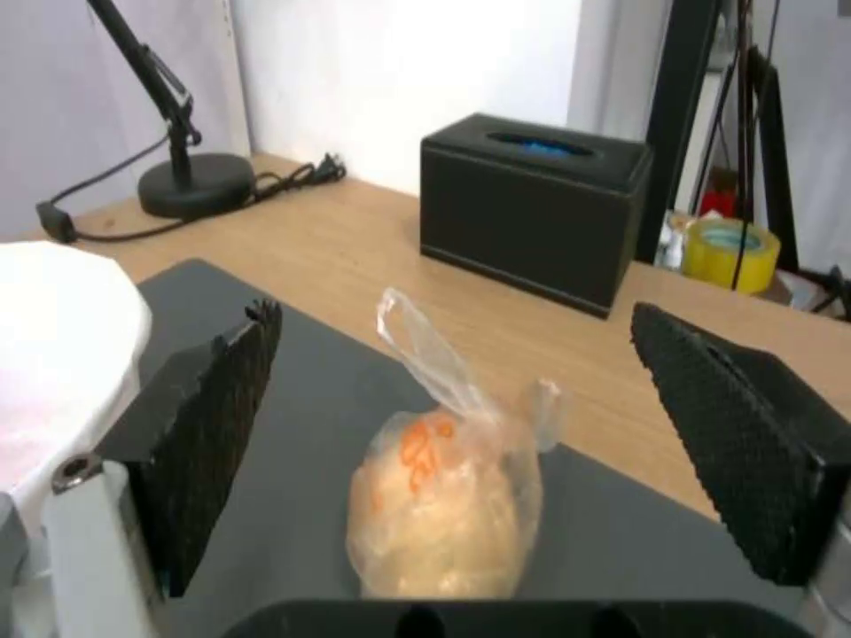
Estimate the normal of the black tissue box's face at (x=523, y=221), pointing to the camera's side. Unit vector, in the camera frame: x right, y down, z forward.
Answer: (-0.52, 0.42, -0.74)
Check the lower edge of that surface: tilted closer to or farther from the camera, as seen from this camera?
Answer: farther from the camera
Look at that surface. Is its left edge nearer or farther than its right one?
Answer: farther
